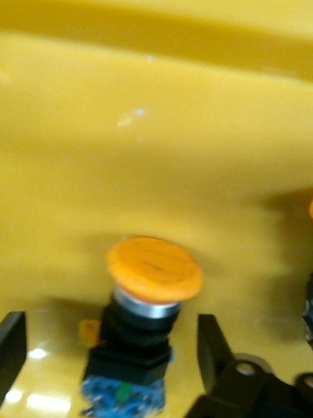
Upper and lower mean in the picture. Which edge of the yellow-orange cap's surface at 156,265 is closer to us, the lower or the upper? lower
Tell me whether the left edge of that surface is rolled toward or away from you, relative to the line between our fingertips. toward
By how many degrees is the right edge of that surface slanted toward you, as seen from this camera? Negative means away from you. -14
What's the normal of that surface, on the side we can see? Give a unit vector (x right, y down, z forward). (0.18, -0.77, -0.61)
